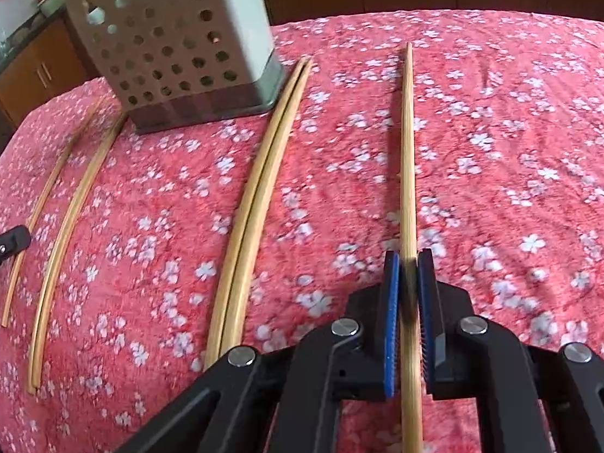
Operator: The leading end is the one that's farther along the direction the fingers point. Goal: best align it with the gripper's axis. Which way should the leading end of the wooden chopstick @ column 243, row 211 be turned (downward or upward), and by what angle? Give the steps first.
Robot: Ends: upper column 301, row 59; lower column 209, row 369
Axis, lower to upper (right, down, forward): [0.16, -0.85, 0.50]
Fingers: [0.29, -0.39, 0.87]
Result: turn it 35° down
